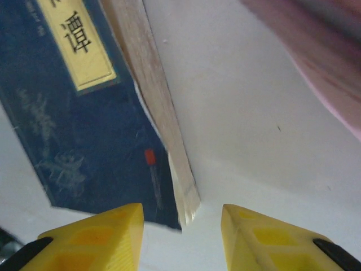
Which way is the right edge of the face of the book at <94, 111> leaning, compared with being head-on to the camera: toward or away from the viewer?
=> Toward the viewer
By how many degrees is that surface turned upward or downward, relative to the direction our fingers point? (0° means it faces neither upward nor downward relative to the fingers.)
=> Upward by 3°
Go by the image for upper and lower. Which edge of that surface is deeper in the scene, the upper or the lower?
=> The lower edge
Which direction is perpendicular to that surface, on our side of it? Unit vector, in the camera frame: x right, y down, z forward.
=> [-0.40, 0.37, -0.84]
